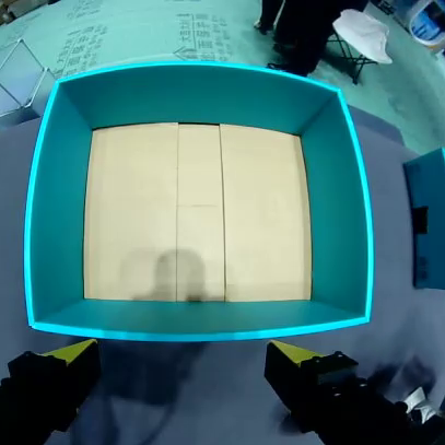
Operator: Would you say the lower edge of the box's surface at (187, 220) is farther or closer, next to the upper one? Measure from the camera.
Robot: closer
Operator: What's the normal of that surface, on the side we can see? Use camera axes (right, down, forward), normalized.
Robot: [0.16, -0.15, -0.98]
